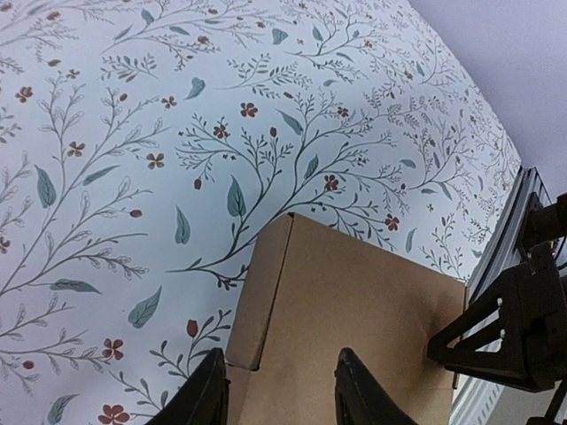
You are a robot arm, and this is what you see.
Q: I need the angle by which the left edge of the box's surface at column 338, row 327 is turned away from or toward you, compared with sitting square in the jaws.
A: 24 deg toward
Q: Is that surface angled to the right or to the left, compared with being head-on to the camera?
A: right
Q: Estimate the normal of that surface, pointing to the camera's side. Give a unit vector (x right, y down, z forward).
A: x=0.41, y=-0.31, z=-0.86
